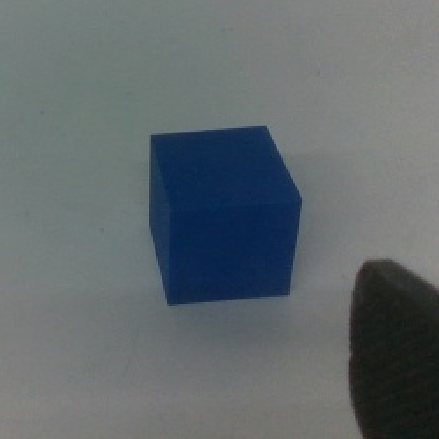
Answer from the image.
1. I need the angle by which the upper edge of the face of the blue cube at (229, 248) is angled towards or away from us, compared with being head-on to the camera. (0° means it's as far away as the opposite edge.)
47 degrees towards
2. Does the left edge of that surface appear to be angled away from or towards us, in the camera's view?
towards
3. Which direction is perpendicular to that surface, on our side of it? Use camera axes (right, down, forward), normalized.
(0.20, 0.69, -0.69)
